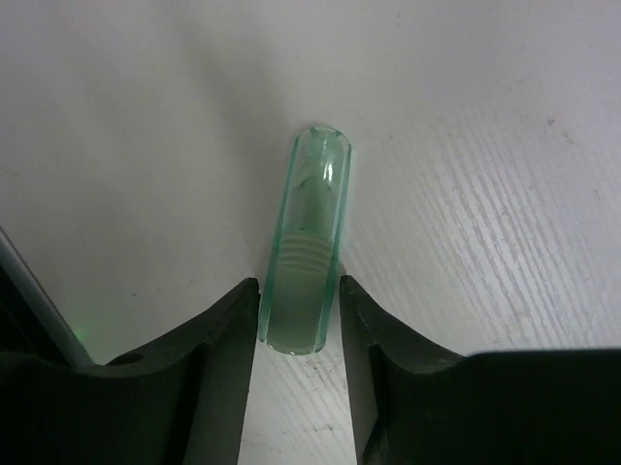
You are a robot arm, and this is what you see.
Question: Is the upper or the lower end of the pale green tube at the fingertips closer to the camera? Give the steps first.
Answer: Ends: upper 327,127; lower 289,353
Axis, lower to upper (right, down, forward): [0.17, -0.98, -0.11]
Result: upper

